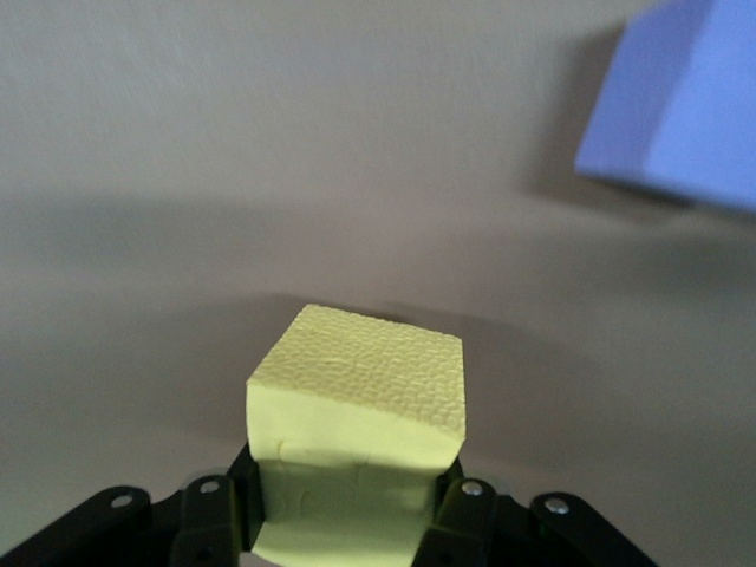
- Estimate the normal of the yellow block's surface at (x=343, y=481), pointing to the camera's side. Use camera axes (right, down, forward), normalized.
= [-0.14, 0.30, -0.94]
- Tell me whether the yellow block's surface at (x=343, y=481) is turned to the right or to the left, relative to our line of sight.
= to the left
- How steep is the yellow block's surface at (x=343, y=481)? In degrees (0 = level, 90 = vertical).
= 6°
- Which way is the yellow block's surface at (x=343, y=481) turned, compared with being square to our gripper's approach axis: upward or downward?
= downward
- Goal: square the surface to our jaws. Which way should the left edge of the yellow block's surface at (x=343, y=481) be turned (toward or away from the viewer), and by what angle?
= turn it toward the viewer by 8°
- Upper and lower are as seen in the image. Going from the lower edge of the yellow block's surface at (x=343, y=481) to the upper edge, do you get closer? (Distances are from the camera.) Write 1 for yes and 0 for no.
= 1
